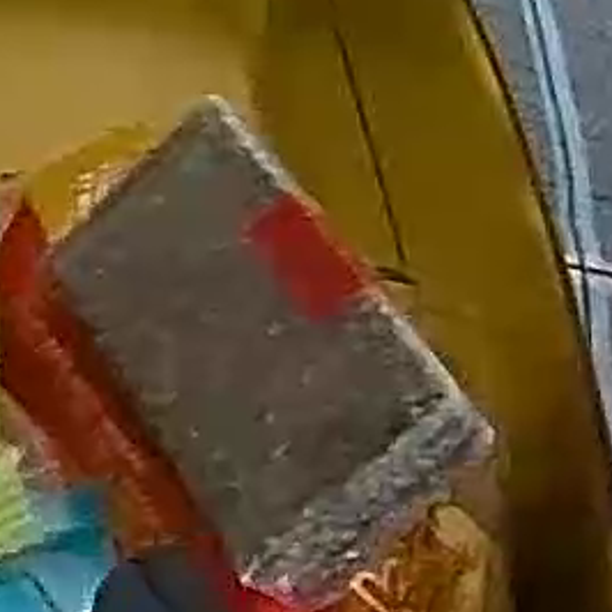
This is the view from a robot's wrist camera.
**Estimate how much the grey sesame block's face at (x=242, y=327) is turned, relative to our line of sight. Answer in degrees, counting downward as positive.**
-17

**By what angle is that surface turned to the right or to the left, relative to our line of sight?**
Left by 16 degrees

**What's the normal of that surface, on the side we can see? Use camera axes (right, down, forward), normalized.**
[-0.22, -0.30, -0.93]

